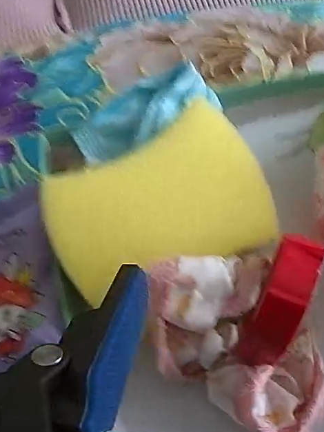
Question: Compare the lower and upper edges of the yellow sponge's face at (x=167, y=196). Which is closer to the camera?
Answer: Lower.

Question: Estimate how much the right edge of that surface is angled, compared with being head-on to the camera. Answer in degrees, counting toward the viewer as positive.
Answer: -10

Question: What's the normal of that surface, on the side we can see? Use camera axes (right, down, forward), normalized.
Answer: (0.16, -0.15, -0.98)

